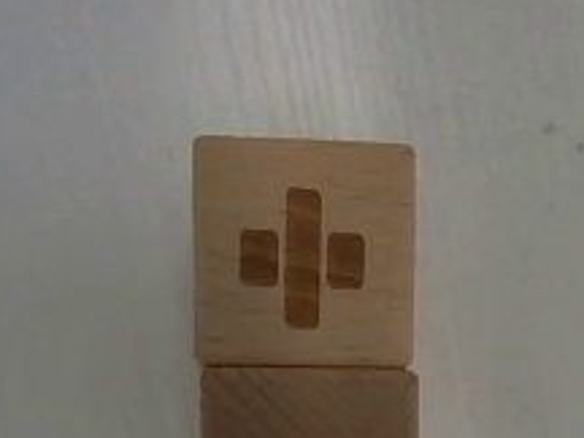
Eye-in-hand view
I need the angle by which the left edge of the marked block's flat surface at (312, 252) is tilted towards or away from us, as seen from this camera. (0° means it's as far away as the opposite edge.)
towards by 7°
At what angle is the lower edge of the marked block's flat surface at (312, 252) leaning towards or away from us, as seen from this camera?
towards by 11°
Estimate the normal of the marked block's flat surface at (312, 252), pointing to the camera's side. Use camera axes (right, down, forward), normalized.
x=0.10, y=-0.22, z=-0.97
